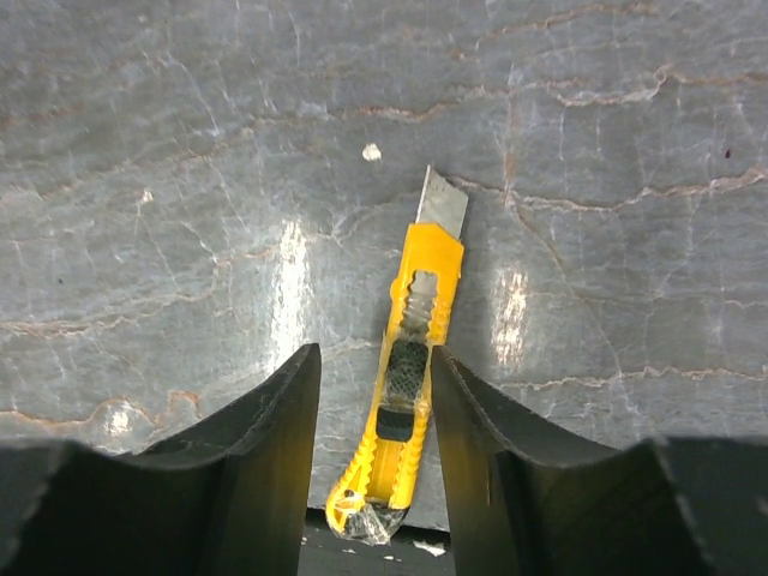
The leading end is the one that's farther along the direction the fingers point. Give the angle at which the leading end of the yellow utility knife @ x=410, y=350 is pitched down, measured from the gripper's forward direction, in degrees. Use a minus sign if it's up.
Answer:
-43
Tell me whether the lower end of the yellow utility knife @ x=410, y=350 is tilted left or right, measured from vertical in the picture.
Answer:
Left
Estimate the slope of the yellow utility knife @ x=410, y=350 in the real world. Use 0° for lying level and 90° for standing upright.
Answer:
3°
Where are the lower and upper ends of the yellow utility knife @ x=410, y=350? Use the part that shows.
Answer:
x=368, y=544 and x=449, y=171
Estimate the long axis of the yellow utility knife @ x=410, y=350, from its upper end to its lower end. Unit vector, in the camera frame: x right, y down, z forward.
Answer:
[-0.21, 0.98, 0.04]
